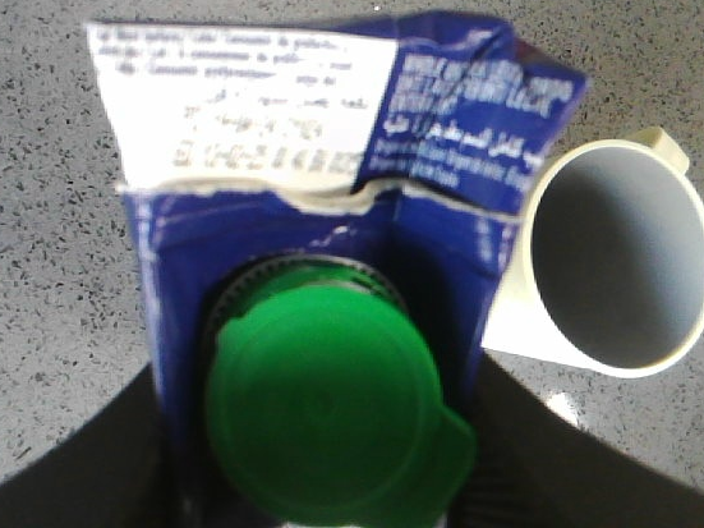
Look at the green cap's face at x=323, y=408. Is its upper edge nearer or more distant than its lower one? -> Nearer
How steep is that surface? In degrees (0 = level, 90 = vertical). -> 16°
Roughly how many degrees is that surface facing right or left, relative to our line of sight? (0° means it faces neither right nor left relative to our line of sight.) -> 5° right
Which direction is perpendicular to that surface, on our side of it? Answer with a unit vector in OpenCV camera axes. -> [0.12, 0.19, -0.97]
